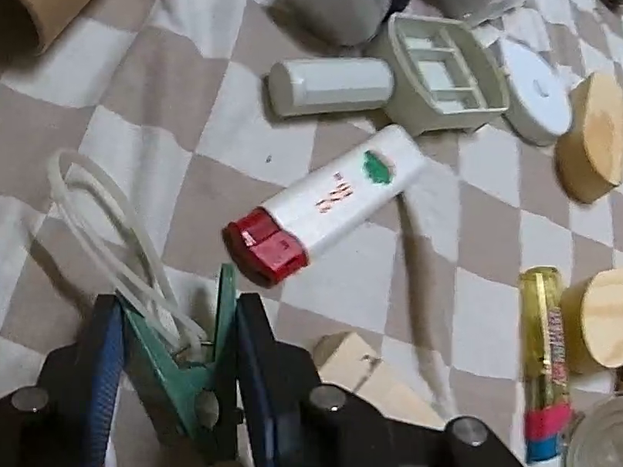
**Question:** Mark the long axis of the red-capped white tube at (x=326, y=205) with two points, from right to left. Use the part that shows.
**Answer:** (x=413, y=139) and (x=237, y=269)

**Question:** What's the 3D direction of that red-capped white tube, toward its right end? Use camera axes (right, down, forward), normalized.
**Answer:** (0.70, -0.51, 0.50)

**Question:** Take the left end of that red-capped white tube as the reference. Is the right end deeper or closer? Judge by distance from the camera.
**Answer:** deeper

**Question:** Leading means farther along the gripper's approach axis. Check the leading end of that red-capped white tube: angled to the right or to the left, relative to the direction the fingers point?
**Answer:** right

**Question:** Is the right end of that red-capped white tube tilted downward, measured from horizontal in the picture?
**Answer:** no

